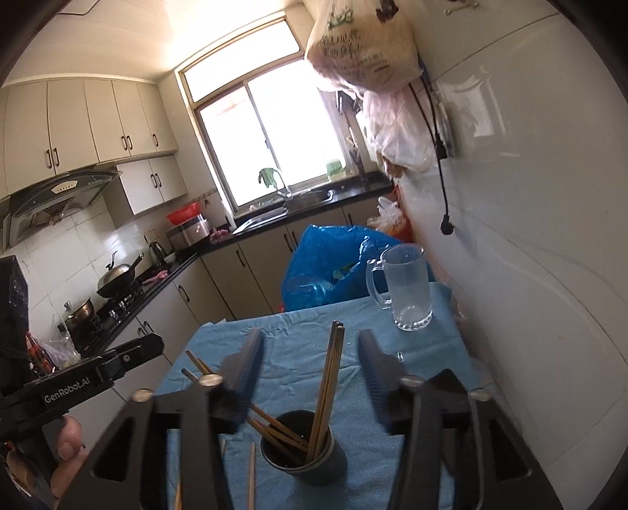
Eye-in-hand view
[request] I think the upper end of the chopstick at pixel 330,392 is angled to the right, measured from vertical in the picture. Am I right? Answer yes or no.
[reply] yes
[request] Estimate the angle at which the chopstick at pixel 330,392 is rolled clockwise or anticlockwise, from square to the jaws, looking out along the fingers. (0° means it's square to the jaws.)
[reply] clockwise by 7°
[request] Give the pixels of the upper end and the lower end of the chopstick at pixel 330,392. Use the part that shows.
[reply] 341,324 and 316,458
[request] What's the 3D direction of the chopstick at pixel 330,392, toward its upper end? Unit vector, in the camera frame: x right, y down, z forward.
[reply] x=0.12, y=-0.99, z=0.03
